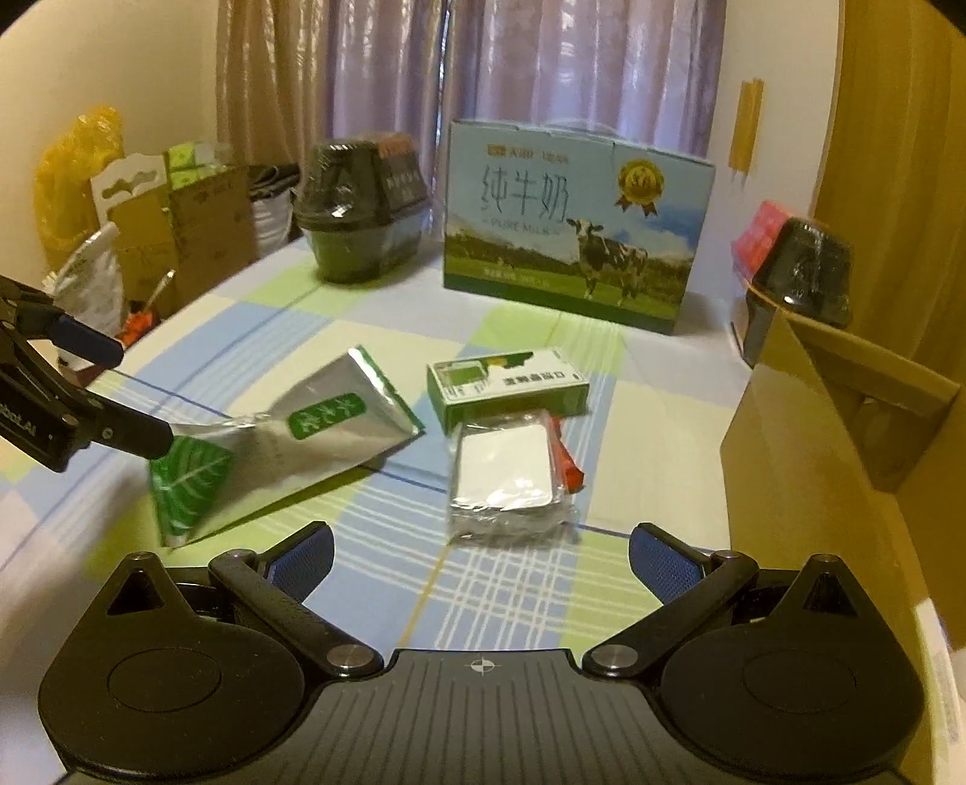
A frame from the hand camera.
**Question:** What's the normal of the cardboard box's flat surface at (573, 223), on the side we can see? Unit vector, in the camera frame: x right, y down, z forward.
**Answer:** [-0.28, 0.56, -0.78]

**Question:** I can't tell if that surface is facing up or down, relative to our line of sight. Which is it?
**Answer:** down

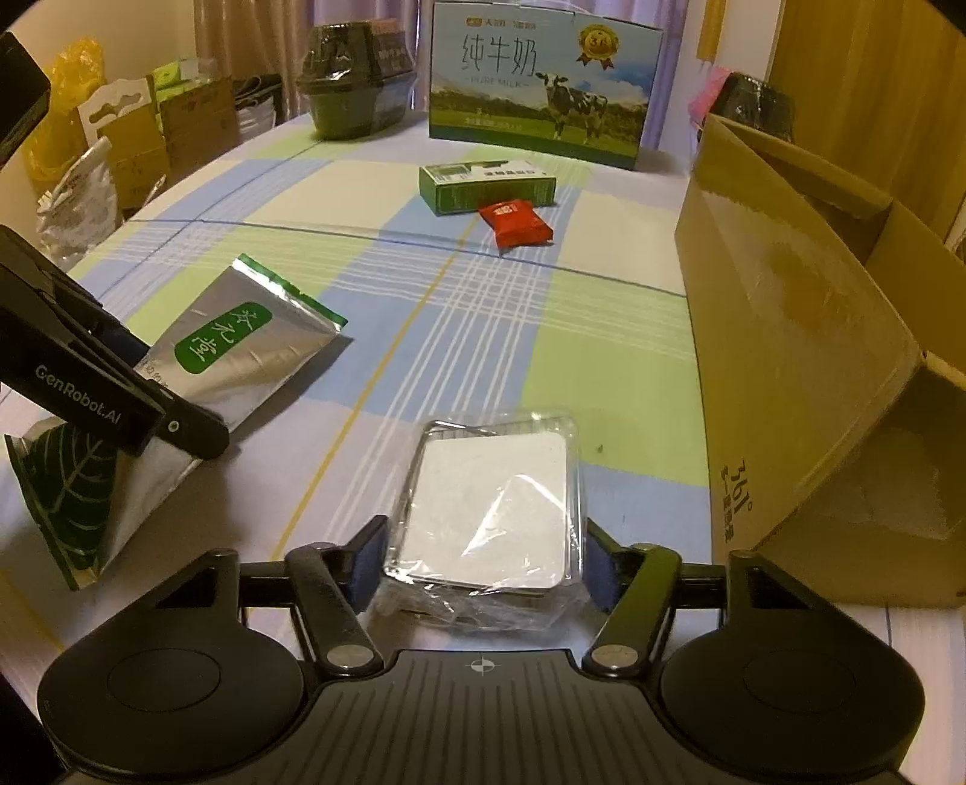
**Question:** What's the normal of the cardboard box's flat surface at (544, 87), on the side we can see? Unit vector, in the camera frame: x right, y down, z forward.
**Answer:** [-0.24, 0.71, -0.67]

